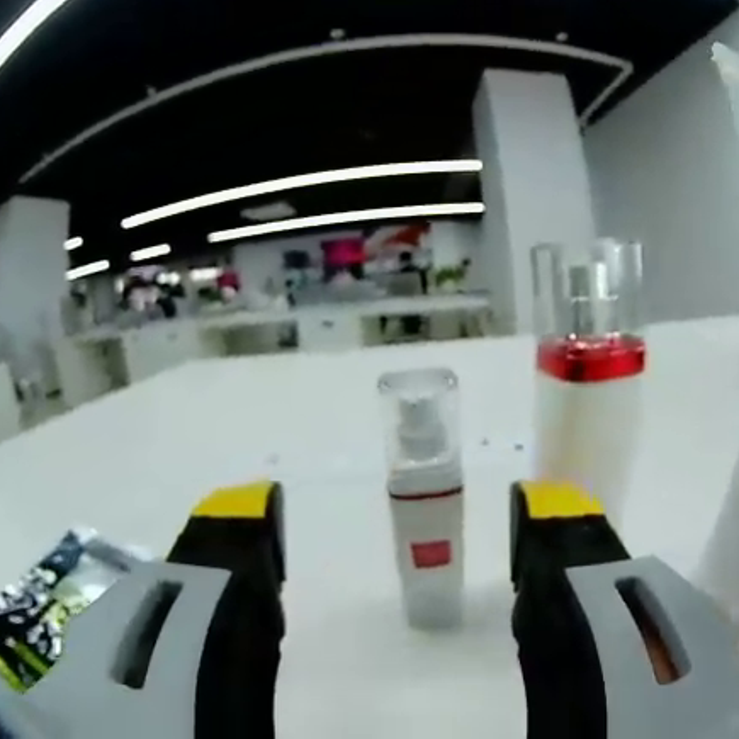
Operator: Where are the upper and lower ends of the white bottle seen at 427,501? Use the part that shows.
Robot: 418,370 and 434,629
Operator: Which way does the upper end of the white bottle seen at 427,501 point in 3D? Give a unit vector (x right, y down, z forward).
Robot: x=-0.08, y=-0.99, z=-0.11
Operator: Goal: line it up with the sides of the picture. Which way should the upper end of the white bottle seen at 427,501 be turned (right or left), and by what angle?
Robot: turn it 3 deg right
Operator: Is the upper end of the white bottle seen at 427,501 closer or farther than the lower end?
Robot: closer
